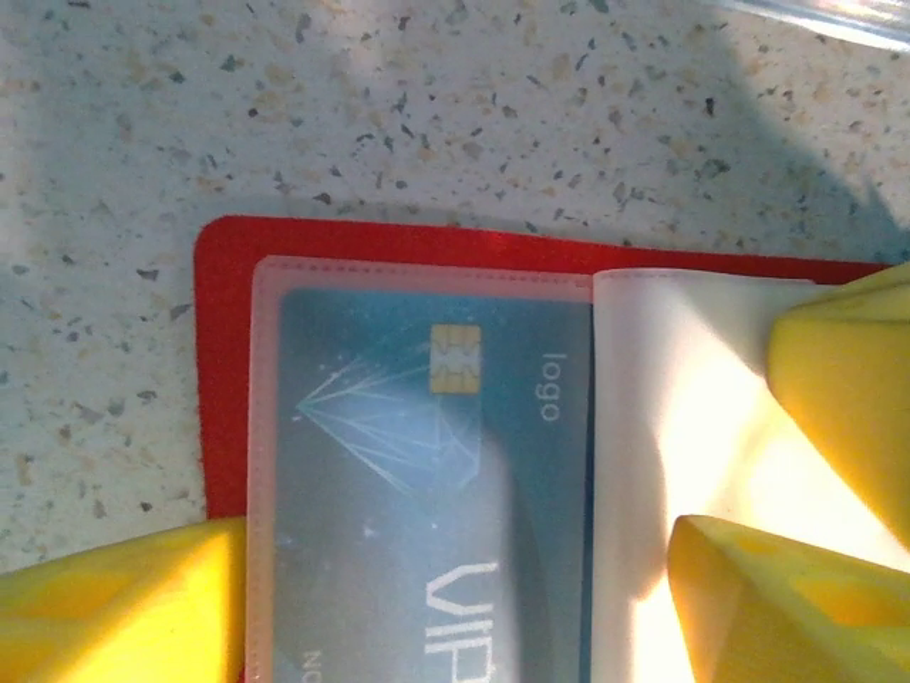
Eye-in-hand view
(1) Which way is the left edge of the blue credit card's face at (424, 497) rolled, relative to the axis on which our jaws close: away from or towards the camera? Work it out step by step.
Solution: Normal (right, down, forward): (0.20, -0.02, -0.98)
Line between the fingertips: (1.00, 0.00, -0.02)
Result: towards the camera
